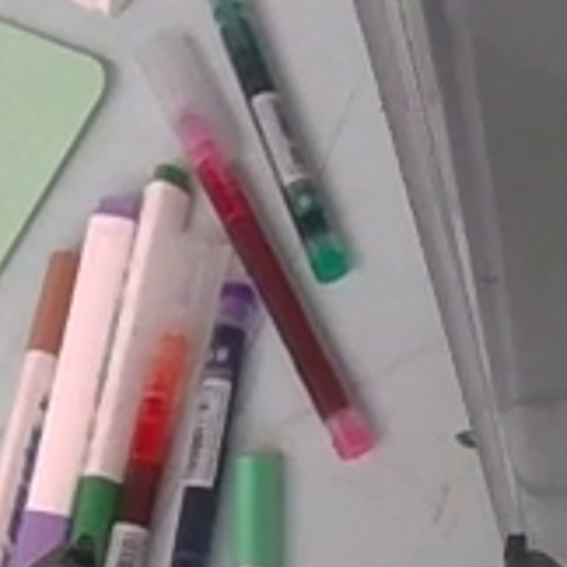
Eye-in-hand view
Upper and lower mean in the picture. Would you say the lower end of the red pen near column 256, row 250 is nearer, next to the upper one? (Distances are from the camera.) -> yes
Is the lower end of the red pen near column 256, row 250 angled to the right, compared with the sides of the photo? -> yes
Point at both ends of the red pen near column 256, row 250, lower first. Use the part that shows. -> column 361, row 455 and column 148, row 40
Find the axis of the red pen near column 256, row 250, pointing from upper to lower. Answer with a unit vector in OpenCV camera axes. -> (0.41, 0.80, -0.45)
